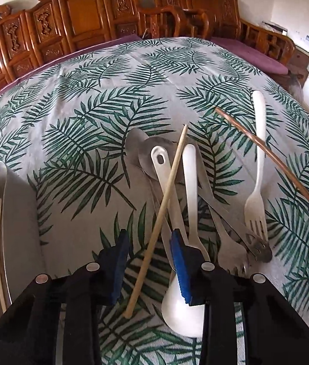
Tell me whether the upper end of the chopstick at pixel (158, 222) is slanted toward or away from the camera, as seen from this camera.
Away from the camera

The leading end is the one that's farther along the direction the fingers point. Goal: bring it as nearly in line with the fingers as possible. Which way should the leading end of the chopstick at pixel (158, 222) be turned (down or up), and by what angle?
Turn it down by 55°

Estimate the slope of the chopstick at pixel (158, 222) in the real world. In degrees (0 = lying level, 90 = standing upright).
5°

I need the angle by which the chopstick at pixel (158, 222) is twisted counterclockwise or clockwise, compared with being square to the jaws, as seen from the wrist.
Clockwise by 21°

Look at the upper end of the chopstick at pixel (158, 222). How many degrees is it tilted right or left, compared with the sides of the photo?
Right by 17°

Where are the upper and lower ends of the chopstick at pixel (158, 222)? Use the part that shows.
(186, 124) and (127, 318)

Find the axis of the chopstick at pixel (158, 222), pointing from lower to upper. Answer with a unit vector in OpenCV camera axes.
[0.29, -0.88, 0.38]

